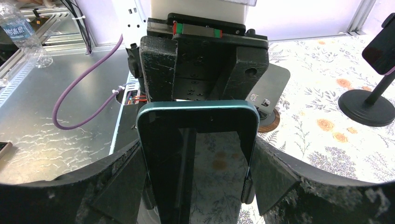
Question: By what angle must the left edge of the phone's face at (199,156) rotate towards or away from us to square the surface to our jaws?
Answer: Turn it away from us by 3°

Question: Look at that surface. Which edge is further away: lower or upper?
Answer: Lower

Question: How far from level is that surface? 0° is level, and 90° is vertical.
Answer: 71°

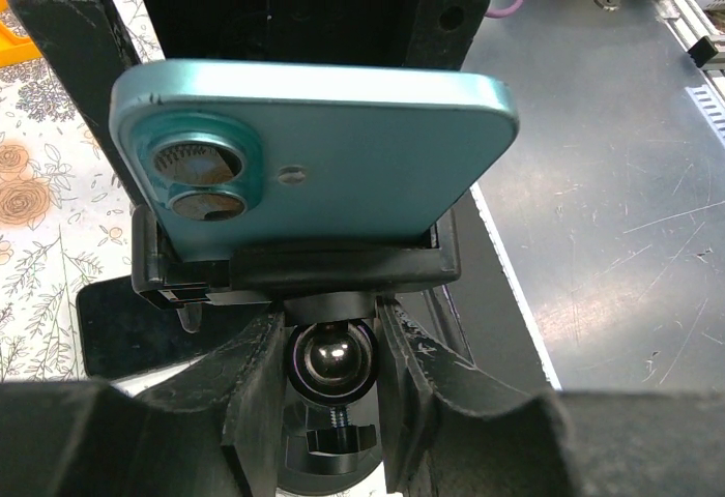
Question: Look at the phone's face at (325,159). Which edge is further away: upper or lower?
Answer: Lower

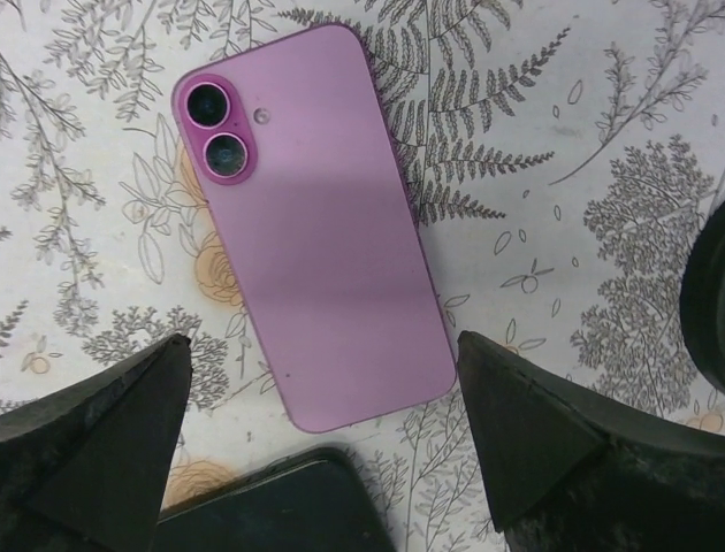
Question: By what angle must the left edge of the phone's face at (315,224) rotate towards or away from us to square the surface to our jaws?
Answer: Turn it away from us by 3°

